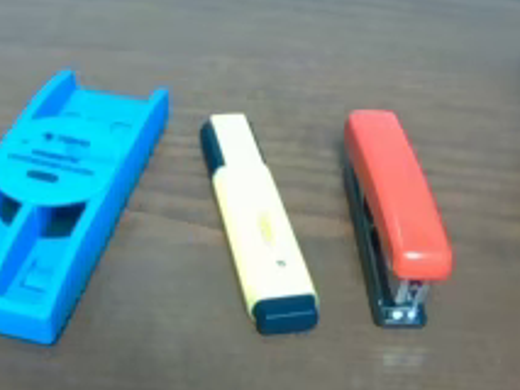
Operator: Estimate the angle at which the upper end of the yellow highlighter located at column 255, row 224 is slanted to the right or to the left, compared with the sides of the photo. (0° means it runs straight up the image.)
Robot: 19 degrees left.
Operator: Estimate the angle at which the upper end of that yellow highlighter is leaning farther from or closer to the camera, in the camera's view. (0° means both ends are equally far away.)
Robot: 43 degrees farther.
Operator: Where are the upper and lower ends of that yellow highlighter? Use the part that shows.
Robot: column 218, row 113 and column 292, row 334
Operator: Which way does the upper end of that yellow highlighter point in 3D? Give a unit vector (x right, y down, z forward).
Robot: [-0.24, -0.68, 0.70]
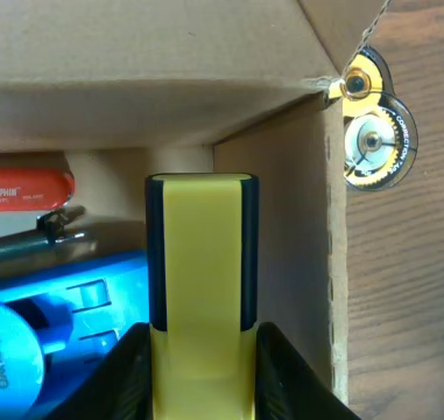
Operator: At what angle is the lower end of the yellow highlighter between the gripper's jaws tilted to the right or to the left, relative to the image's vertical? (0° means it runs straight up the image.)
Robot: 0 degrees.
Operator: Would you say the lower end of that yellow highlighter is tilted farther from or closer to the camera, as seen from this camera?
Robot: Farther.
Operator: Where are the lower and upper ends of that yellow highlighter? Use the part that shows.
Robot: column 203, row 419 and column 203, row 174
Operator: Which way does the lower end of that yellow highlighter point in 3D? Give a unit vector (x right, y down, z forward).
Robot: [0.00, 1.00, 0.10]
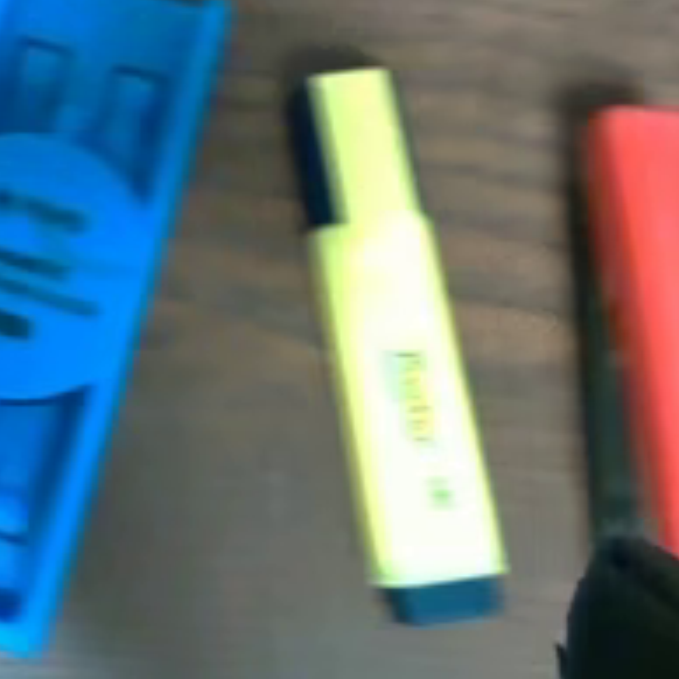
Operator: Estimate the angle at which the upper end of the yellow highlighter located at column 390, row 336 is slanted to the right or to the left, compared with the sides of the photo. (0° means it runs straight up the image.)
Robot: 11 degrees left.
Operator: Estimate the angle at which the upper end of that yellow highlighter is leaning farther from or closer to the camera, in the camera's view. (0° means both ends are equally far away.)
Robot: 3 degrees farther.
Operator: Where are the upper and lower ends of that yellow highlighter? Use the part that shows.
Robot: column 338, row 70 and column 446, row 622
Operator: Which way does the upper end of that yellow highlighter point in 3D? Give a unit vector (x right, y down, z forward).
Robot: [-0.17, -0.98, 0.05]
